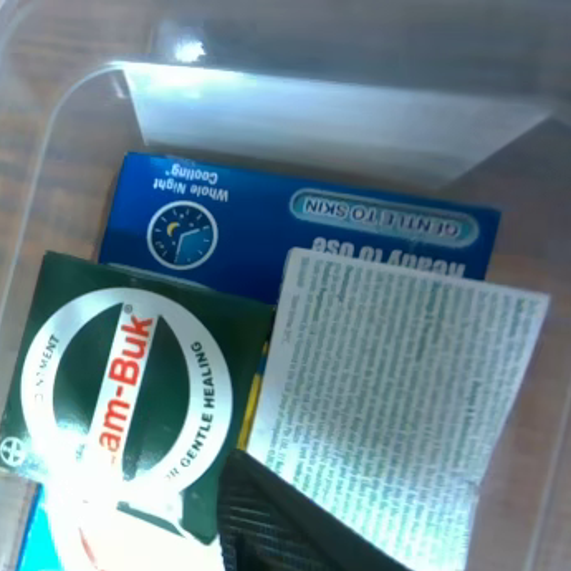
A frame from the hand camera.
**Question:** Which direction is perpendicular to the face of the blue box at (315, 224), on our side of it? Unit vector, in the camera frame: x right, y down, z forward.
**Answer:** x=0.12, y=-0.17, z=-0.98

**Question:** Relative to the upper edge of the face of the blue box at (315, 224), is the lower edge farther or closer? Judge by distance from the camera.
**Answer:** closer

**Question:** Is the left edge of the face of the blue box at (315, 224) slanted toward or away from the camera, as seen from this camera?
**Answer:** toward the camera

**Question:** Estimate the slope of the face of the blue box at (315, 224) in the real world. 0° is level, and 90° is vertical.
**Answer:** 6°

